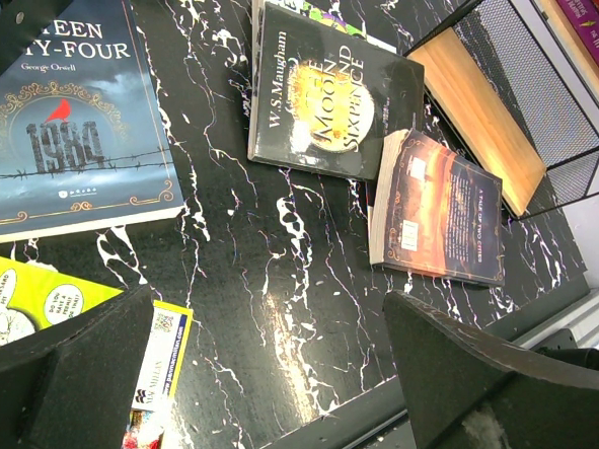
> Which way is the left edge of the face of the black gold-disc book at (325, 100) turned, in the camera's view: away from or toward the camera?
toward
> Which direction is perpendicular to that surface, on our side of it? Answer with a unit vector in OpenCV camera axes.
(0.52, -0.04, -0.85)
